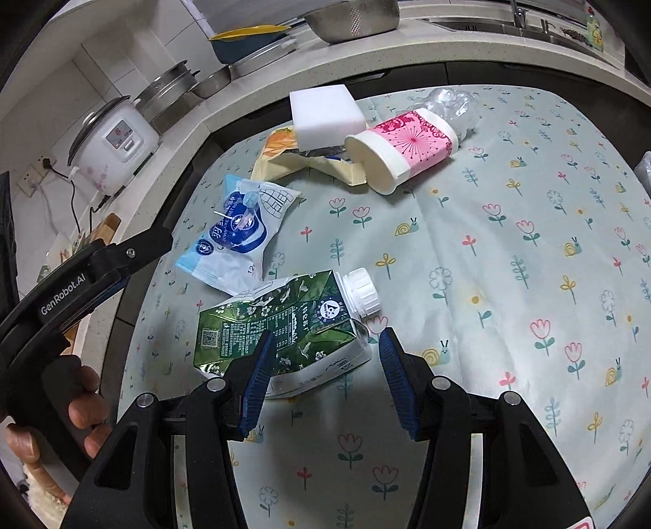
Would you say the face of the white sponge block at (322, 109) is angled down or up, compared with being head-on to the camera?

up

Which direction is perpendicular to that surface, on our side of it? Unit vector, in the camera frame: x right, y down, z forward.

(-0.10, -0.42, -0.90)

